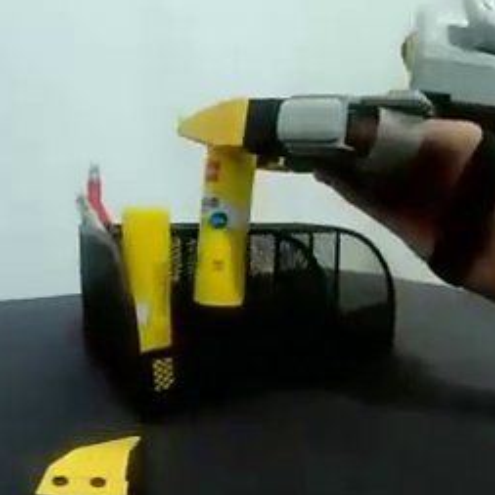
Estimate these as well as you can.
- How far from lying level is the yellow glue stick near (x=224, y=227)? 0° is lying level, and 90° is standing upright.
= 86°
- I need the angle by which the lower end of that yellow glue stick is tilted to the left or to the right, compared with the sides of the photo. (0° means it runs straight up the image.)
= 5° left
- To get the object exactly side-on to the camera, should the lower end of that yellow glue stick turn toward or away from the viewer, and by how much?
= turn it 1° toward the viewer
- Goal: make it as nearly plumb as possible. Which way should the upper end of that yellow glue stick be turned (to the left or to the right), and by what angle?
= turn it 4° left
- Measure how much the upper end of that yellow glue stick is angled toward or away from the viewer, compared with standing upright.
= 1° away
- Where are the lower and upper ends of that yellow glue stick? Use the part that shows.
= (x=218, y=307) and (x=232, y=148)
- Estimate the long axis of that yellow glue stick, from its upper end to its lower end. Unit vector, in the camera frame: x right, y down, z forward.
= x=-0.09, y=0.99, z=0.06
